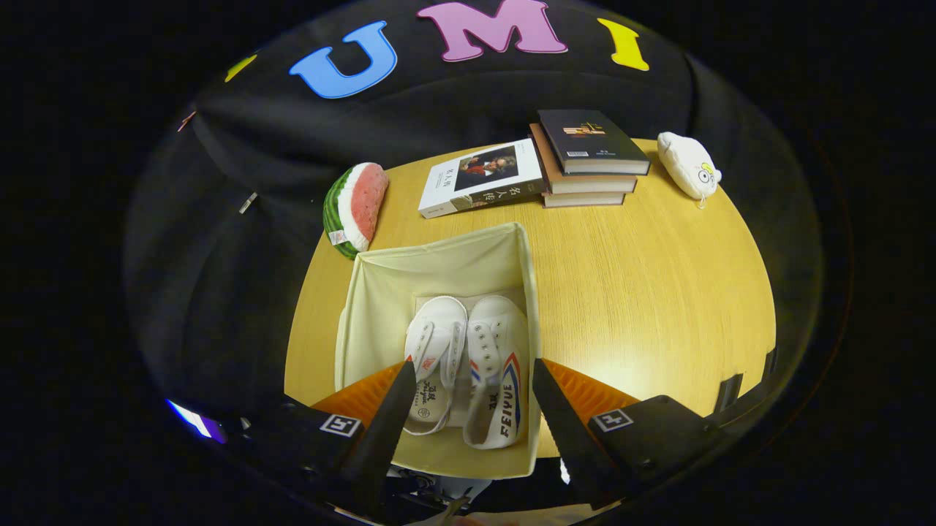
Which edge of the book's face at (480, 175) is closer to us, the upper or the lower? the lower edge
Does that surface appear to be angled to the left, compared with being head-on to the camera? yes
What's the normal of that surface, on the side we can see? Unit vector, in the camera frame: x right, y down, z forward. [-0.43, -0.45, -0.78]
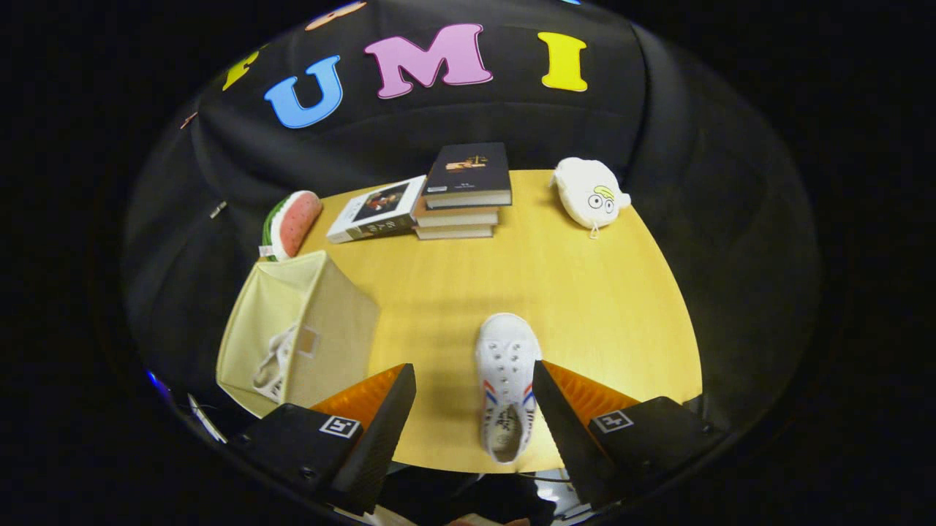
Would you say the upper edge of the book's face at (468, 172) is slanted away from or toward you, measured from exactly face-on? away from me
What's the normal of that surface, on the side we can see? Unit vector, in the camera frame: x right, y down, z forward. [-0.13, -0.61, -0.78]
